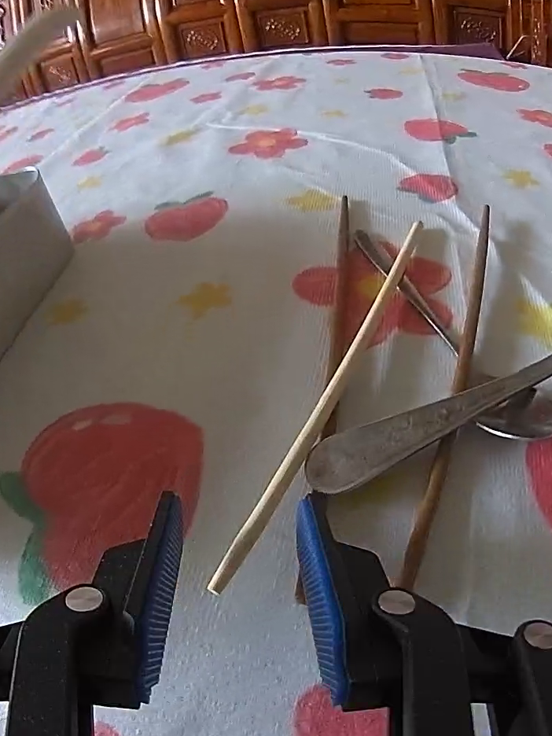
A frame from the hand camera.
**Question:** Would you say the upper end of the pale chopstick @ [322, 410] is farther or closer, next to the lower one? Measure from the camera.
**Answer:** farther

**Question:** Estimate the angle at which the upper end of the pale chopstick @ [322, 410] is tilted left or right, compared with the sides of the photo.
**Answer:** right by 29 degrees

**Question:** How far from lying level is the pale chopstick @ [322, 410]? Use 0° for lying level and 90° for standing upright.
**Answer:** 2 degrees

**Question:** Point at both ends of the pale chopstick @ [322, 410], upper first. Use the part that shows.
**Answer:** [421, 222] and [212, 592]

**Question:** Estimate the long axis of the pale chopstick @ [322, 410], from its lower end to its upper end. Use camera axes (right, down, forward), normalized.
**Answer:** (0.48, -0.72, 0.50)

